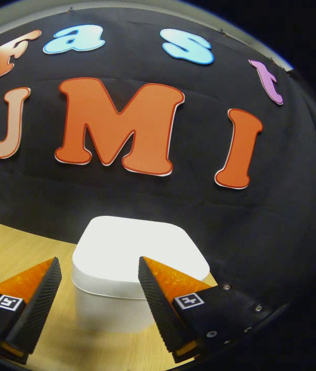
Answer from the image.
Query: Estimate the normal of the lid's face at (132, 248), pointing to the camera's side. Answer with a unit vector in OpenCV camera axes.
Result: [0.18, -0.97, -0.17]
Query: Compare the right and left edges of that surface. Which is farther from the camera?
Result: Right
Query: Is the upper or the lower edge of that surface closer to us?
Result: Lower
